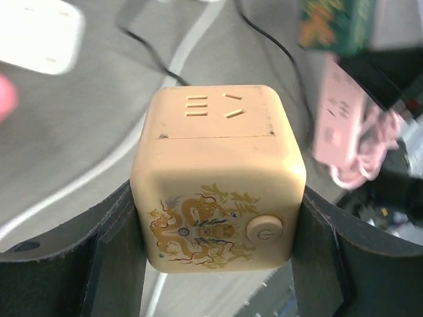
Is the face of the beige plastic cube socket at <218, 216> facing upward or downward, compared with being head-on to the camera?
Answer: Down
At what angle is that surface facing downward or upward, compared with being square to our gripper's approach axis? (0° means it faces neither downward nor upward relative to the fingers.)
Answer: Up by 18°
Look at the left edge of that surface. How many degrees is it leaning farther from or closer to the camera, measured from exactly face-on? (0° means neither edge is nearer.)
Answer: Closer by 3°
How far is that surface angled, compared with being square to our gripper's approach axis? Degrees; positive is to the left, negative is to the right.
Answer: -3
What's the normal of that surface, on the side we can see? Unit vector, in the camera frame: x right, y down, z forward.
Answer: (0.02, 0.58, -0.82)
